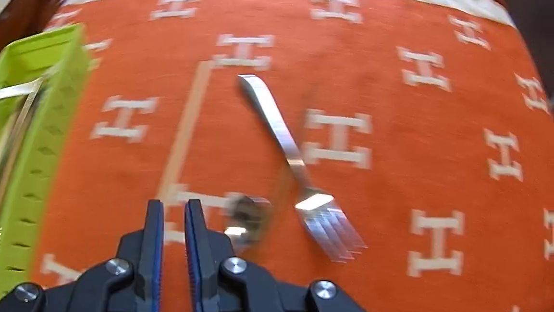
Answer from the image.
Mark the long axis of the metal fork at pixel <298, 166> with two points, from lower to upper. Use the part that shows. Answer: <343, 263> and <245, 71>
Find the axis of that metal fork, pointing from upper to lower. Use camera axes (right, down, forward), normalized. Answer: (0.43, 0.83, -0.36)
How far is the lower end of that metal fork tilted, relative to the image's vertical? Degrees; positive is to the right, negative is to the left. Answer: 27
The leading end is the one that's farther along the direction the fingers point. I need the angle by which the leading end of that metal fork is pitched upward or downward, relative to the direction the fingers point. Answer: Up by 40 deg.
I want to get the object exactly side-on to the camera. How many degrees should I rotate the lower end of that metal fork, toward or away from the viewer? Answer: Turn it away from the viewer by 20 deg.
